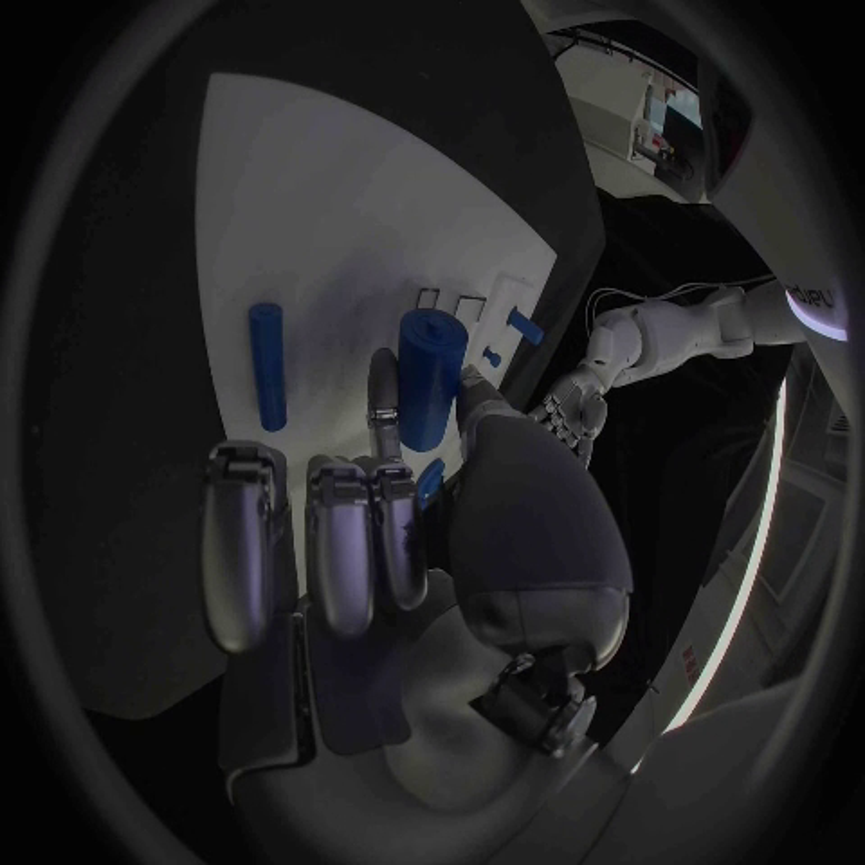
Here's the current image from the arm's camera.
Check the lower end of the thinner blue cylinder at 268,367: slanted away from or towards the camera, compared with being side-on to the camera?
away from the camera
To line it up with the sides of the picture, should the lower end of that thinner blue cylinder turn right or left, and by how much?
turn it 5 degrees left
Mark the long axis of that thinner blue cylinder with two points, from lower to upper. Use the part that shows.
276,431 and 265,303
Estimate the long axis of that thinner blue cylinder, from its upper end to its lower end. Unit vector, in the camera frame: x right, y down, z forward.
[-0.28, 0.74, 0.61]
